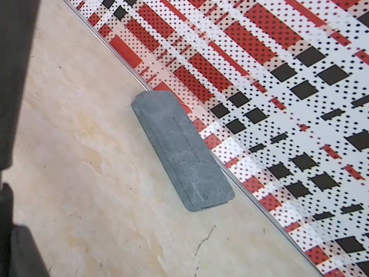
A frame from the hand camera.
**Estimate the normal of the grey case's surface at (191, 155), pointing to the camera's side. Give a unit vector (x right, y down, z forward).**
(0.64, -0.47, -0.60)

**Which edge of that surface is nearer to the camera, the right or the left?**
the left edge

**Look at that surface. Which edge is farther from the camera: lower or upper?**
the upper edge

